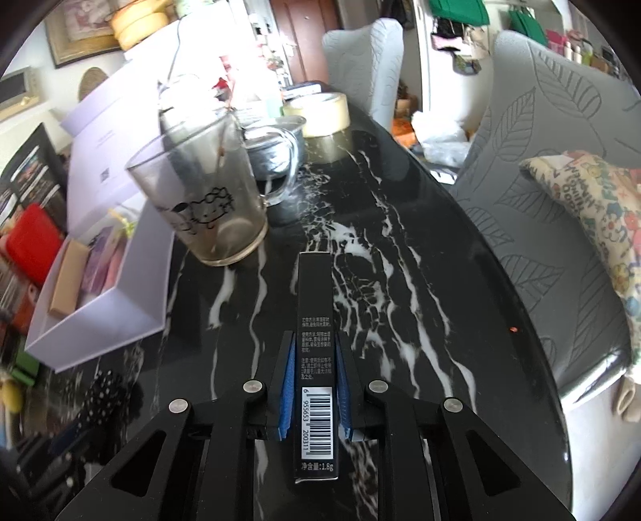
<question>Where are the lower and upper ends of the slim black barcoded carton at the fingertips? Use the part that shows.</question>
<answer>(x=317, y=482) and (x=313, y=252)</answer>
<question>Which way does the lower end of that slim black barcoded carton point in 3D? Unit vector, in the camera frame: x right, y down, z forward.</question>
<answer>x=0.03, y=0.78, z=-0.63</answer>
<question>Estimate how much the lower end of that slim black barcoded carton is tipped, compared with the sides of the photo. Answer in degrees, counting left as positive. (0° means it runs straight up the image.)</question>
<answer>-1</answer>
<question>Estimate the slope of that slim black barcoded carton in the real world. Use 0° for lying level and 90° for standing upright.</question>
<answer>1 degree</answer>
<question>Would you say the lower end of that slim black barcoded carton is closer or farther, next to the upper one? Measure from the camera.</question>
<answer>Closer</answer>
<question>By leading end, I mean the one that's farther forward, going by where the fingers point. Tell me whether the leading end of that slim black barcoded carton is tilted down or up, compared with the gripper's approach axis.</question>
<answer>Up</answer>
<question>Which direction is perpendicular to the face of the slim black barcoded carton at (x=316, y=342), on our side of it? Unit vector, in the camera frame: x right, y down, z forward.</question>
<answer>x=-0.01, y=-0.62, z=-0.78</answer>
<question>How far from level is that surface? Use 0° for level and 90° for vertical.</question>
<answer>10 degrees</answer>
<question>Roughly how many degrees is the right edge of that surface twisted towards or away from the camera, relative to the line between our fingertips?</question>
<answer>Towards the camera by 2 degrees</answer>
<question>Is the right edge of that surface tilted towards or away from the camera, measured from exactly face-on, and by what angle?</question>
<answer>Towards the camera by 1 degree</answer>
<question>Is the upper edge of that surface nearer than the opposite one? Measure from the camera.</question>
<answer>No</answer>
